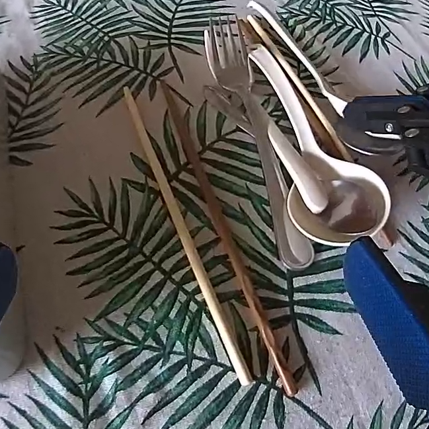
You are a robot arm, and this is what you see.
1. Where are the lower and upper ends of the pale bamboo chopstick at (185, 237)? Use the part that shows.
(248, 384) and (124, 87)
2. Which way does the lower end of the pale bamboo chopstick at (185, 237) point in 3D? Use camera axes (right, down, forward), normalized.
(0.39, 0.83, -0.40)
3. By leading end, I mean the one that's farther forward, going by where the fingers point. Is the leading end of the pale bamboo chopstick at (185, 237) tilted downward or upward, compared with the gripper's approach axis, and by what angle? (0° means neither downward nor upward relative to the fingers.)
35° upward
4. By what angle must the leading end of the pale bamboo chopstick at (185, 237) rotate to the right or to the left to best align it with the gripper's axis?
turn it 24° to the right
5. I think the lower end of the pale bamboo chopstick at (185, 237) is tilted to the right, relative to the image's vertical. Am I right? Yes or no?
yes
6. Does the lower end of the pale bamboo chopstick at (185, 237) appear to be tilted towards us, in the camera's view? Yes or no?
yes
